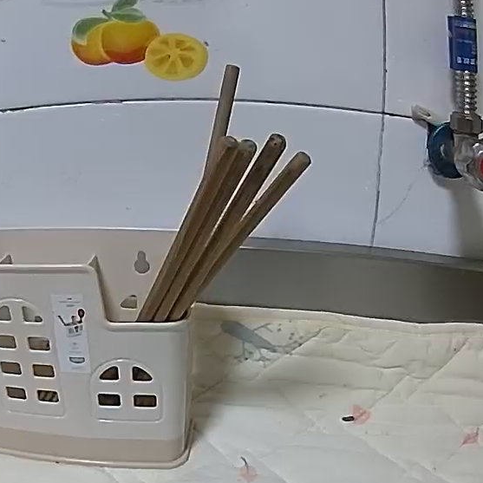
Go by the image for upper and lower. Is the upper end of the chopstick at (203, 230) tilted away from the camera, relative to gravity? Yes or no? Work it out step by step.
Ends: upper (248, 139); lower (158, 322)
Axis, lower to upper (right, down, forward): (0.37, -0.62, -0.69)
Up: (0.05, -0.95, -0.31)
Result: no

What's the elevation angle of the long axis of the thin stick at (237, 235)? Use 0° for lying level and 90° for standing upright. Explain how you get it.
Ends: upper (306, 154); lower (168, 318)
Axis, lower to upper (right, down, forward): (0.58, -0.68, -0.46)
Up: (0.05, -0.95, -0.31)
Result: 54 degrees

